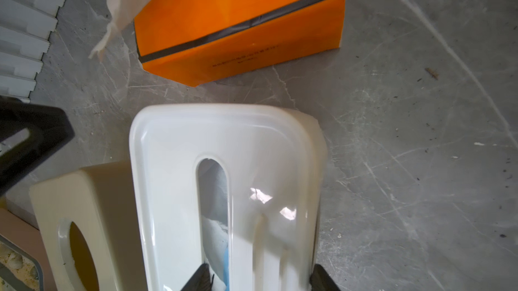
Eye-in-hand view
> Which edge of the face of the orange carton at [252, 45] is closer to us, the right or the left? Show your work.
Normal (right, down, forward): x=0.12, y=0.99, z=0.02
Result: left
